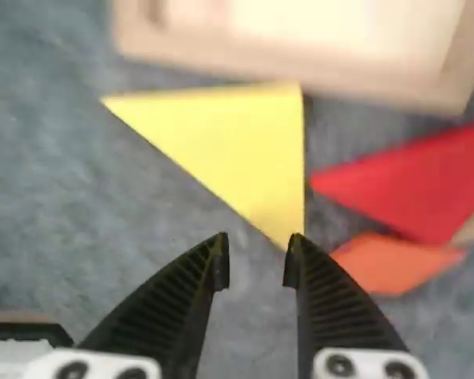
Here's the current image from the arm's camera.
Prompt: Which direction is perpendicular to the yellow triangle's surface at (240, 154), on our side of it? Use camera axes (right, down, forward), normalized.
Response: [0.02, 0.37, -0.93]

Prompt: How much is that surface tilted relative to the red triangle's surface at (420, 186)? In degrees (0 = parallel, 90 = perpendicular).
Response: 3°

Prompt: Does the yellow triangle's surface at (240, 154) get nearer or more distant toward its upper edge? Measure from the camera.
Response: Nearer

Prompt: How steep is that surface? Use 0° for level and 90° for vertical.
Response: 2°

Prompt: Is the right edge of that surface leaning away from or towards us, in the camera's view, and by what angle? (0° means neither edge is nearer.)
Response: 2° away

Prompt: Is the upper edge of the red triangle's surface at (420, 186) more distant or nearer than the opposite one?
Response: Nearer

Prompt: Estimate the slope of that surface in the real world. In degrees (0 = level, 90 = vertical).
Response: 3°

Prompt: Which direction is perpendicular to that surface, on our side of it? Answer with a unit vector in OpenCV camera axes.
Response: [-0.01, 0.41, -0.91]

